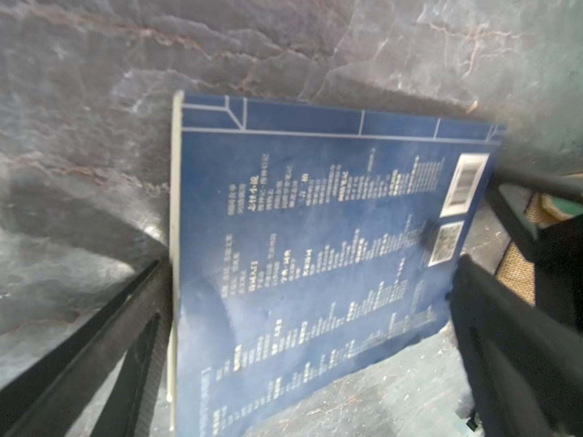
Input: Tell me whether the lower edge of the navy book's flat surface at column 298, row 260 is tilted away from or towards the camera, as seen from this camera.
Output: Away
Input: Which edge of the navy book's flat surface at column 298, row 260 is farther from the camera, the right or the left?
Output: Right
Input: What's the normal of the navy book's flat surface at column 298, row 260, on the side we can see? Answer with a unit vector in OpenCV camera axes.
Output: (0.54, 0.40, -0.74)
